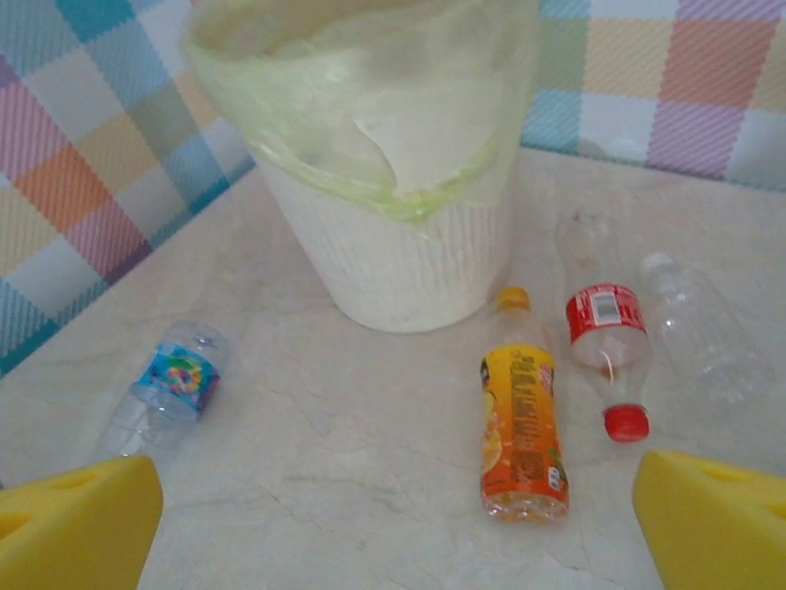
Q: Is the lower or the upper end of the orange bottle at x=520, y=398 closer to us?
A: the lower end
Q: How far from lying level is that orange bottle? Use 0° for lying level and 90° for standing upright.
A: 5 degrees
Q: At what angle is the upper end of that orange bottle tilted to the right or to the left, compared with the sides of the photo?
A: to the left by 2 degrees
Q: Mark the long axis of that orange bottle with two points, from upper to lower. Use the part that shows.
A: x=516, y=286 and x=524, y=520
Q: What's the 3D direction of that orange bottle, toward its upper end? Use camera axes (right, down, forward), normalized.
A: [0.15, -0.70, 0.70]
